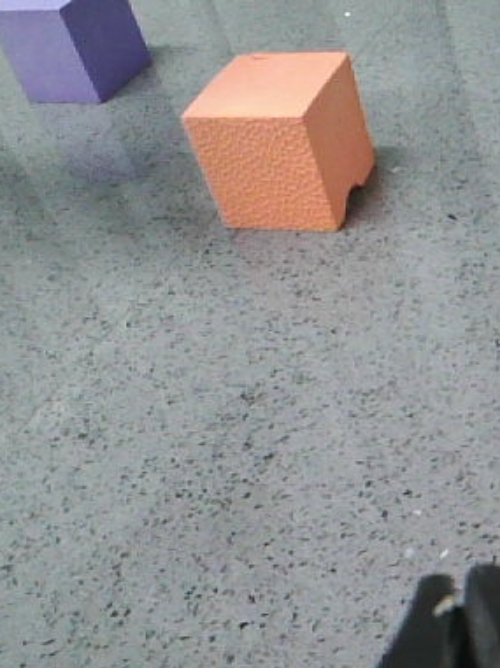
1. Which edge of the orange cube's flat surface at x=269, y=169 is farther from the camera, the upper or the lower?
Lower.
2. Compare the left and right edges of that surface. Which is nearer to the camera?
Right.
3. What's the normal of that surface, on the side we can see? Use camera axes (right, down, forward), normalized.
(-0.45, 0.67, -0.60)
